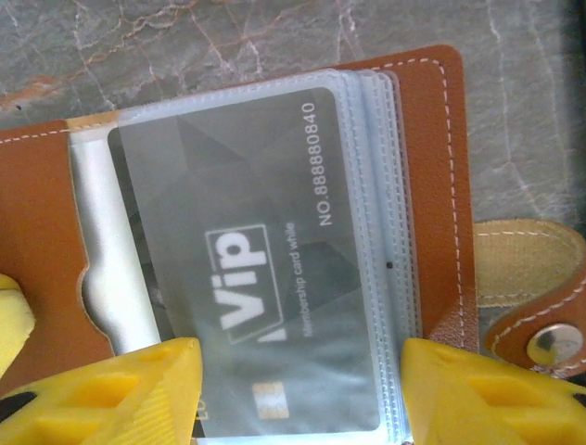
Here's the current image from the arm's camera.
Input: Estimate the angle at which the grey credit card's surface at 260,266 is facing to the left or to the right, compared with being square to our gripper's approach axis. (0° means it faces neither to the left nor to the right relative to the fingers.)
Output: 9 degrees to the left
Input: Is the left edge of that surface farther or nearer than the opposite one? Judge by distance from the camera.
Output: farther
